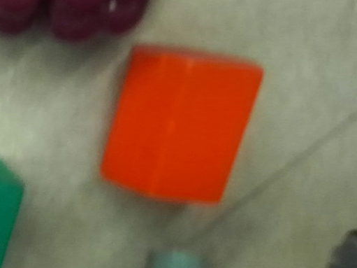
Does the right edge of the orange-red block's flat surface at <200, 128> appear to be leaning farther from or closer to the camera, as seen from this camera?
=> farther
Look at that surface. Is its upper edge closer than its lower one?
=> yes
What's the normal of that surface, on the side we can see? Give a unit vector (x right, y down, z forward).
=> (0.39, 0.25, -0.89)
